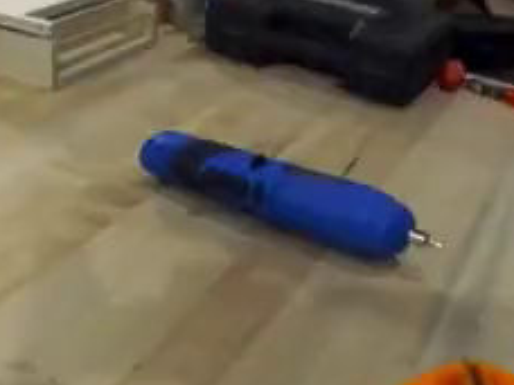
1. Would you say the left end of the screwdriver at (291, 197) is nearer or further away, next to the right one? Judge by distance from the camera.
Further away.
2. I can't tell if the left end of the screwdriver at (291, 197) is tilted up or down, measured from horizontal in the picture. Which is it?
Up.
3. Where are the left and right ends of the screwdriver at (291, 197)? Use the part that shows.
(141, 146) and (439, 248)
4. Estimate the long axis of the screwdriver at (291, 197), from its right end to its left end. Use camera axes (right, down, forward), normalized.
x=-0.87, y=-0.30, z=0.39
